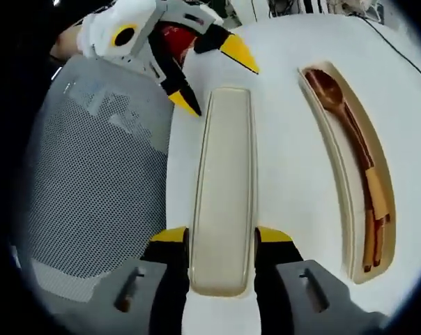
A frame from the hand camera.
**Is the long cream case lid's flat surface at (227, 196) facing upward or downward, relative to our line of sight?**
Upward

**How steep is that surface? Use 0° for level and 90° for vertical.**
25°

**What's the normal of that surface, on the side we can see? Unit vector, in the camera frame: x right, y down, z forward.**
x=-0.10, y=-0.33, z=-0.94

